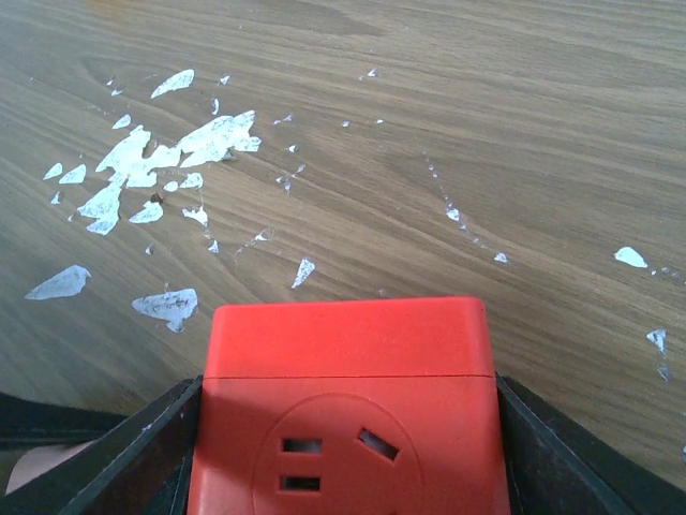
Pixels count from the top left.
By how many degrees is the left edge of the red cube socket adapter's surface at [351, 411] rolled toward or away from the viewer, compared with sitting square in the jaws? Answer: 8° away
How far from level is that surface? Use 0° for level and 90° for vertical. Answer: 8°
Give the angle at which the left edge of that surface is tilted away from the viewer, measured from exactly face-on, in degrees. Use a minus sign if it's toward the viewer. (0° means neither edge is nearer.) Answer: 7
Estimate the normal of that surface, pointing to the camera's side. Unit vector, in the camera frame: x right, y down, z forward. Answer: (-0.15, -0.41, -0.90)
